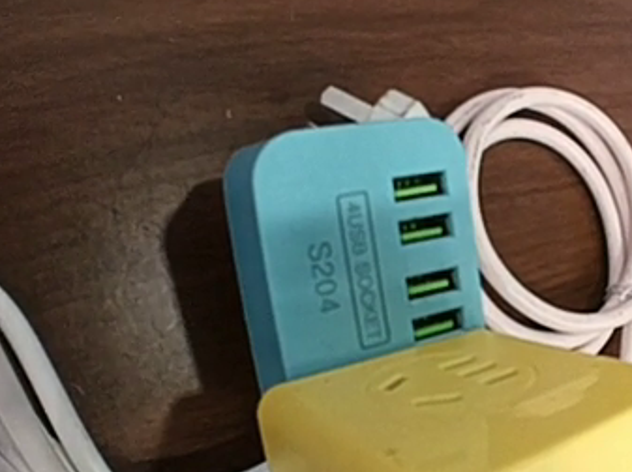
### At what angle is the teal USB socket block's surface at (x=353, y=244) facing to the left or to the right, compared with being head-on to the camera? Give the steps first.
Normal (right, down, forward): [0.30, -0.02, -0.96]
Result: right by 21 degrees

